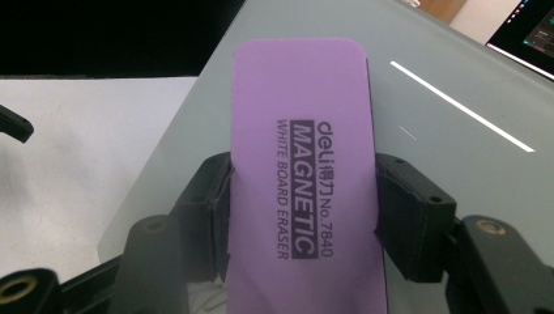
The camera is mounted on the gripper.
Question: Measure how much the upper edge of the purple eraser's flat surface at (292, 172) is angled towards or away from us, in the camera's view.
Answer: away from us by 2°

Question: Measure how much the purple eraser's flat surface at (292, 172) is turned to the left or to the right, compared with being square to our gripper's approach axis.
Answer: to the left by 5°

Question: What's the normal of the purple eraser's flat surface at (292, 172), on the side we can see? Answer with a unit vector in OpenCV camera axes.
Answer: [-0.07, -0.10, -0.99]

